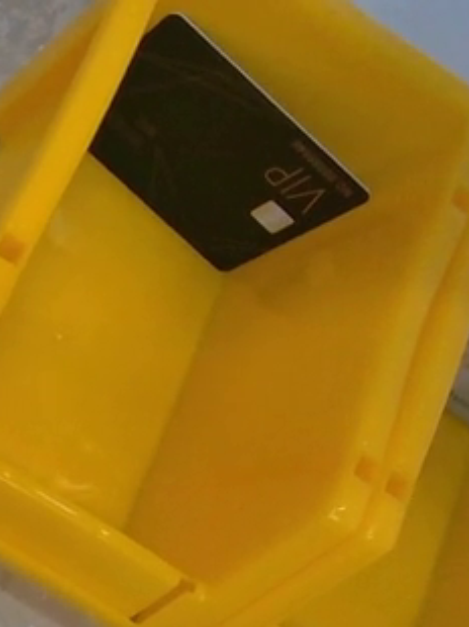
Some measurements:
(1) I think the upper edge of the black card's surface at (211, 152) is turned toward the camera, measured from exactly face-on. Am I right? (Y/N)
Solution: Y
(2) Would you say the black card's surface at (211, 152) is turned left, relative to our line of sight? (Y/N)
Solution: Y
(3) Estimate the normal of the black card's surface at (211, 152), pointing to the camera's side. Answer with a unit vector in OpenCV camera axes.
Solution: x=-0.30, y=0.68, z=-0.67
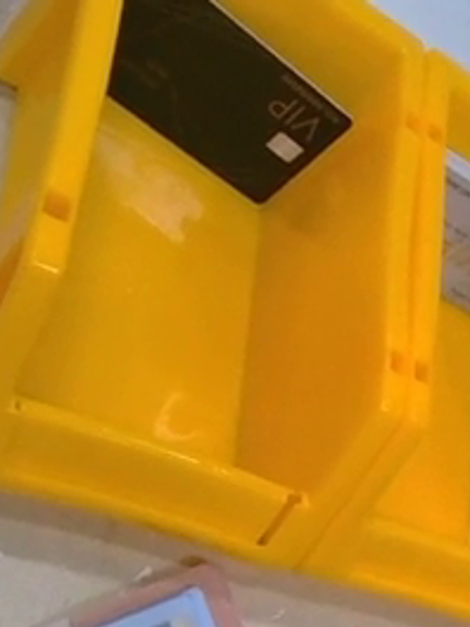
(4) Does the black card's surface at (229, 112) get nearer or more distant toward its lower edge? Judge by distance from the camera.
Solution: more distant
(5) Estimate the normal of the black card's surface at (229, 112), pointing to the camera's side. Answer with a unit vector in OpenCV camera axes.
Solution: x=-0.17, y=0.74, z=-0.65
